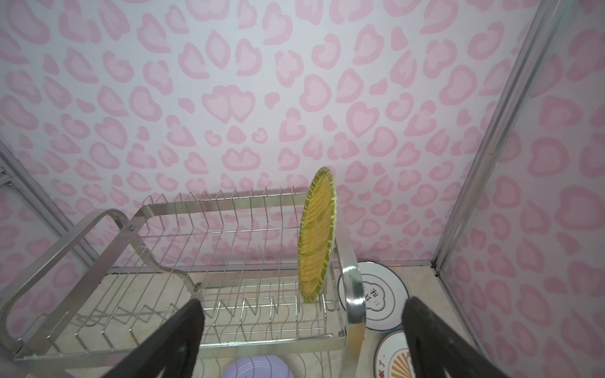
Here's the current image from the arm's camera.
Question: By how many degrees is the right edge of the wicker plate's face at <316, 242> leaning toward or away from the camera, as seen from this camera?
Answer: 72° toward

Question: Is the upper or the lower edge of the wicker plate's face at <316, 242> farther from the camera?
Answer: Upper

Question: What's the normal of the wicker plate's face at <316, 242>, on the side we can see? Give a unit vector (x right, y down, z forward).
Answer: (-0.95, -0.25, -0.19)

